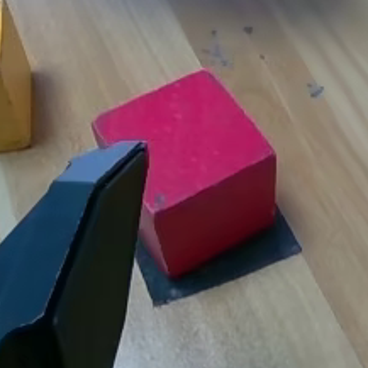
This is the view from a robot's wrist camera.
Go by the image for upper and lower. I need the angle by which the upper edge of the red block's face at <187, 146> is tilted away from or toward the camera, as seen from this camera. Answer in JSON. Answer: {"direction": "away", "degrees": 38}
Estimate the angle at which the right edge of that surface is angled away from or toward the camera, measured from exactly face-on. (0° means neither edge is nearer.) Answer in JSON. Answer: {"direction": "toward", "degrees": 7}
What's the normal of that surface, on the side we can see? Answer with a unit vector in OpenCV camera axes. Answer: x=-0.10, y=-0.56, z=-0.82
